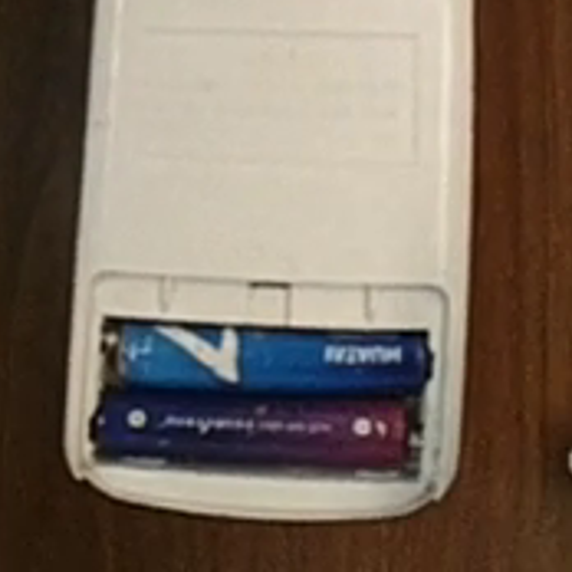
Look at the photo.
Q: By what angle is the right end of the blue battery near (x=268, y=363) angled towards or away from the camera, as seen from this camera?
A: 7 degrees towards.
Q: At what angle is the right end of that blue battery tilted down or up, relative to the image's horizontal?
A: 2 degrees down.
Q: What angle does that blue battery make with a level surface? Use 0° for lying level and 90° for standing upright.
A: 8 degrees.
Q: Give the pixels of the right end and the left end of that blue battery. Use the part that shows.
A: (x=432, y=364) and (x=105, y=354)
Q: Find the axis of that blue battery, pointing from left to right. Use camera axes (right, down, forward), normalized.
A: (0.99, 0.03, -0.10)
